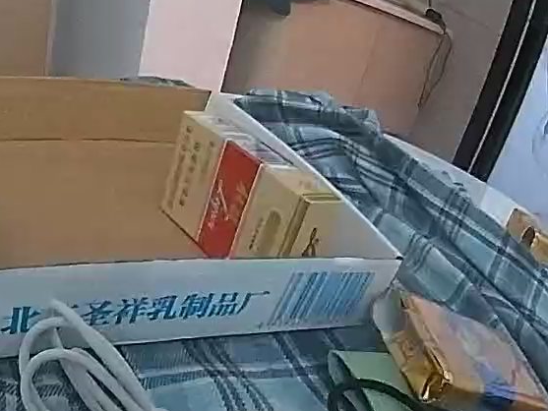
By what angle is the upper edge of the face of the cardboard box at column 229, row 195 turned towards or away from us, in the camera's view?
1° towards us
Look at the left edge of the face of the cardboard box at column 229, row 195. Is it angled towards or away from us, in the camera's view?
away from us
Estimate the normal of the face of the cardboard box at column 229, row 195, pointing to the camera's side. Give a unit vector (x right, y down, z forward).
[-0.71, 0.01, -0.70]
